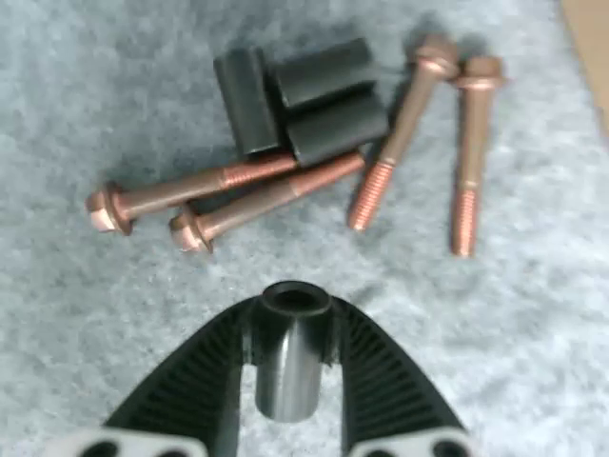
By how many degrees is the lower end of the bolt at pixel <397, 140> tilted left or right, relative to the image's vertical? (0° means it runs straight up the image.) 26° left
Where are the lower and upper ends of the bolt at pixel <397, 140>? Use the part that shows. <354, 229> and <446, 38>
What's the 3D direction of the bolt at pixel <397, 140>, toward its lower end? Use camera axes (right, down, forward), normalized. [-0.41, 0.89, 0.19]
